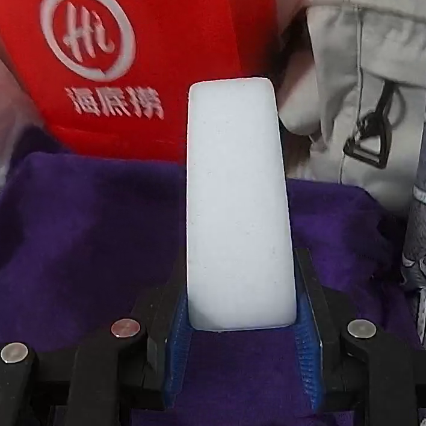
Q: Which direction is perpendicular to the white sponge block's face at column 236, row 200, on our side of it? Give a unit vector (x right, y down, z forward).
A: x=-0.17, y=-0.34, z=-0.92
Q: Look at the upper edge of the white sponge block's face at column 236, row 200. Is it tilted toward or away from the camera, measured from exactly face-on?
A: away
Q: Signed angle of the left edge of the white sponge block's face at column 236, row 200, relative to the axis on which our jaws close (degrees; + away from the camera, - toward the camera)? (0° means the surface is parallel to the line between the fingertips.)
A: 6
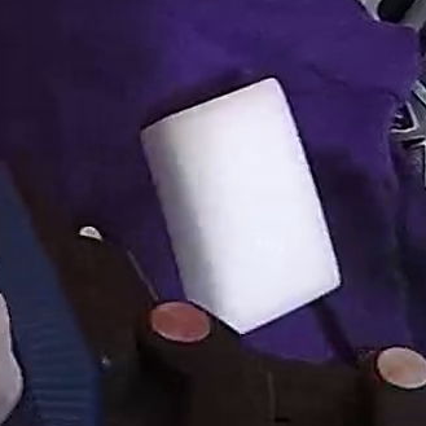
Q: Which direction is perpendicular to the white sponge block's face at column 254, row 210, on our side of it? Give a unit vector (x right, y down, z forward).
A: x=0.34, y=-0.03, z=-0.94
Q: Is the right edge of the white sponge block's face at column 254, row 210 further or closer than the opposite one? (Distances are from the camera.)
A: further
